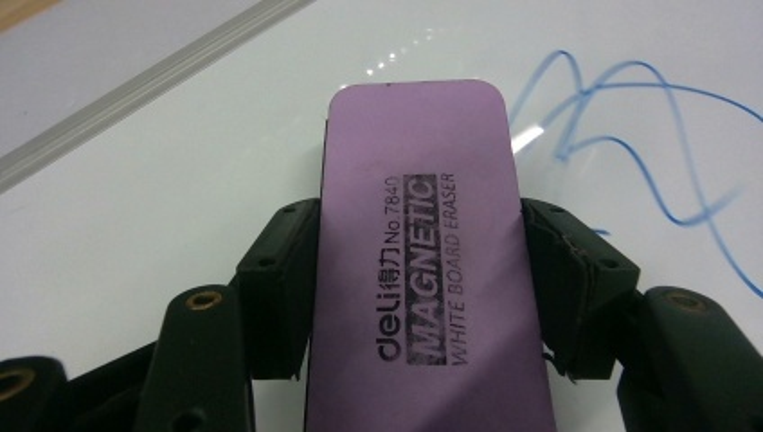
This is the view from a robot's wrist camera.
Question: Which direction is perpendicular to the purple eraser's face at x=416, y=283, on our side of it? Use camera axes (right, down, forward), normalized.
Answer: x=-0.04, y=-0.38, z=-0.93

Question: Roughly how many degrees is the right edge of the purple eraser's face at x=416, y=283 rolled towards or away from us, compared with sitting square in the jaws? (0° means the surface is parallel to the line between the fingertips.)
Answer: Towards us by 3°

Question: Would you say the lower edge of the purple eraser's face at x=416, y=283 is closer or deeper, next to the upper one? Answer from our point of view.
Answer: Closer

